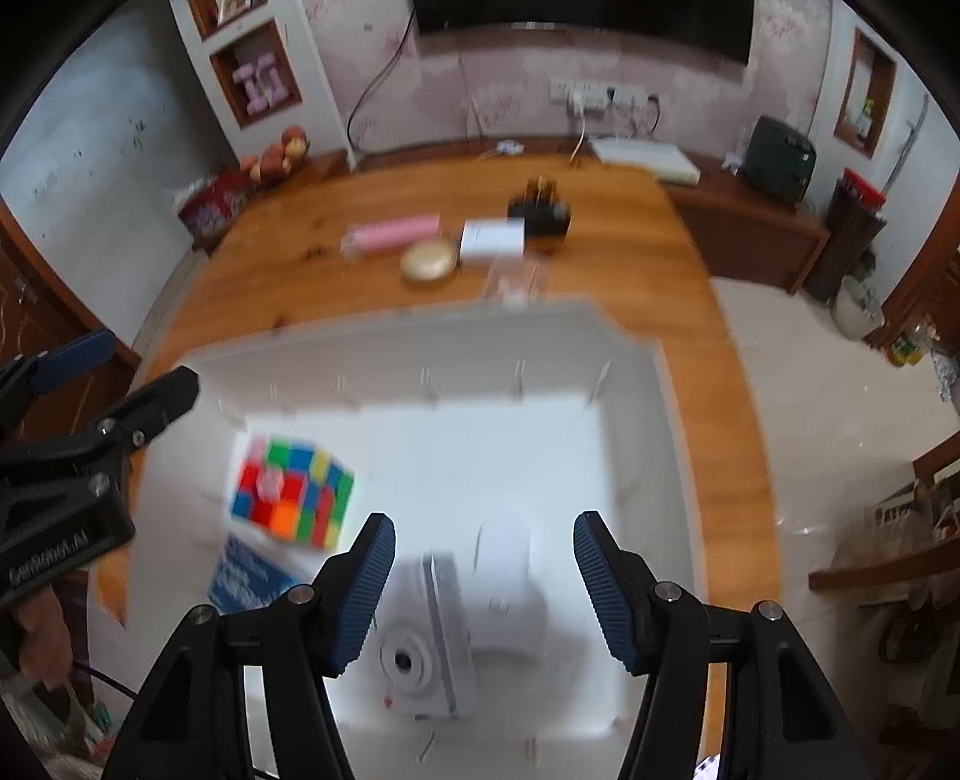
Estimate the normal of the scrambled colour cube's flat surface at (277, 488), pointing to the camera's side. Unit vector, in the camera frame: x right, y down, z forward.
(-0.11, -0.49, -0.86)
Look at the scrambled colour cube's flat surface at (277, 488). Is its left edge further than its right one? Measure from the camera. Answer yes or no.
yes
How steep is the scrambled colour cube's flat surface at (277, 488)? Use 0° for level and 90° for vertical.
1°
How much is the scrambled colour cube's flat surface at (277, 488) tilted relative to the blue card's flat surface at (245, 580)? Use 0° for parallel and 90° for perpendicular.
1°
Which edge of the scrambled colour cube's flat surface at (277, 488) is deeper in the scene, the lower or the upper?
the upper edge
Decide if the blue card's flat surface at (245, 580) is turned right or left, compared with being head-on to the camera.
left
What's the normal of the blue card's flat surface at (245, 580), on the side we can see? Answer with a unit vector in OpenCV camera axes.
(-0.10, -0.50, -0.86)
